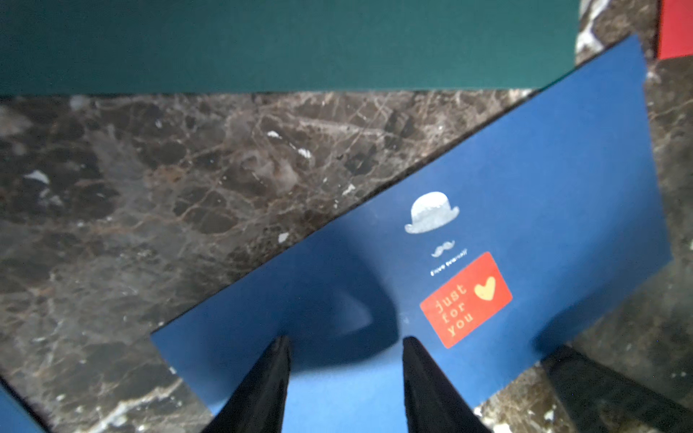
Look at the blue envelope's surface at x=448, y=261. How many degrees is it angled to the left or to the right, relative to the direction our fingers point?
10 degrees right.
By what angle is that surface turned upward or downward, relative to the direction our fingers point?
18 degrees up.
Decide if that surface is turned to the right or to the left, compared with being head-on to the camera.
Right.
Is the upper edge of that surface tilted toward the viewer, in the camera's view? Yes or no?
Yes.
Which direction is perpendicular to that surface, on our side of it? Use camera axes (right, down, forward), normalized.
x=0.18, y=0.18, z=-0.97
